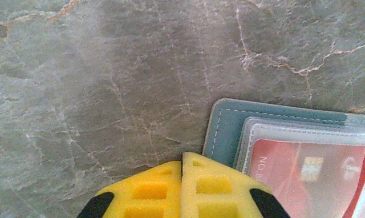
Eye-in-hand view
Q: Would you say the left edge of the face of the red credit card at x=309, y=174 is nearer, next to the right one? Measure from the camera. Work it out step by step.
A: Normal (right, down, forward): x=0.17, y=0.34, z=-0.92
Result: Yes
